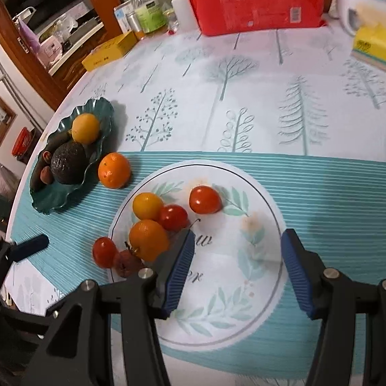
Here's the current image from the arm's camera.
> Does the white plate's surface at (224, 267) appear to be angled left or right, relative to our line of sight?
left
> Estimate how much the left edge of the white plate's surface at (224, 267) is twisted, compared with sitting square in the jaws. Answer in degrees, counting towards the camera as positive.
-10
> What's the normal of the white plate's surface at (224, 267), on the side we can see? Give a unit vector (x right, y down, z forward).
(-0.35, -0.39, -0.85)
